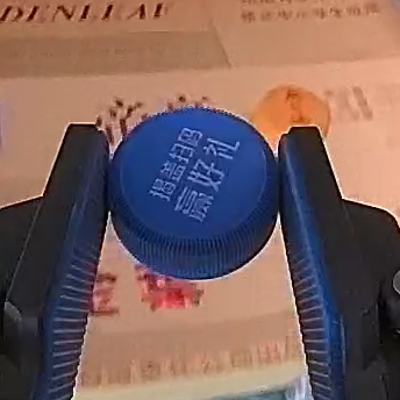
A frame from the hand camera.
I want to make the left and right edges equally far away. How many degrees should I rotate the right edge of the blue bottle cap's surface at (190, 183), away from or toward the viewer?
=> turn it toward the viewer by 7°
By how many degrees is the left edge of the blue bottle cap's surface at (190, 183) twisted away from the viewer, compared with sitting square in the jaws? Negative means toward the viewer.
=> -6
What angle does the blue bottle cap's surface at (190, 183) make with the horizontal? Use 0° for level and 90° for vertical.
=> 15°
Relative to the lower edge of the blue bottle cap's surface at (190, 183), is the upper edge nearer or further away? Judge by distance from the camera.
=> further away
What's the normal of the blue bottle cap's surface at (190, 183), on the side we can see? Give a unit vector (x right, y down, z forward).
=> (0.12, -0.33, -0.94)
